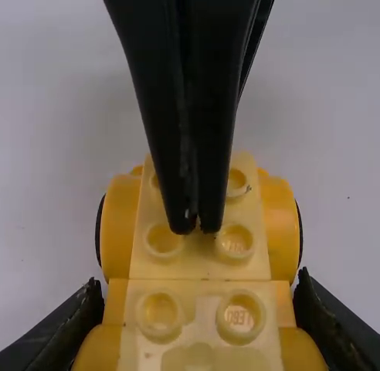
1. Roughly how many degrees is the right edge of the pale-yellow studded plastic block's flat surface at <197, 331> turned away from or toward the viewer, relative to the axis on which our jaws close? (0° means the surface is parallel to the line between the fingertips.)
Toward by 1 degree.
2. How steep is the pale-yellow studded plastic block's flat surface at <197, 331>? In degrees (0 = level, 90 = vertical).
1 degree.
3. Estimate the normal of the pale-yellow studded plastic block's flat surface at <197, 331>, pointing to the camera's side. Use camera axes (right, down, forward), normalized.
[-0.01, -0.56, -0.83]
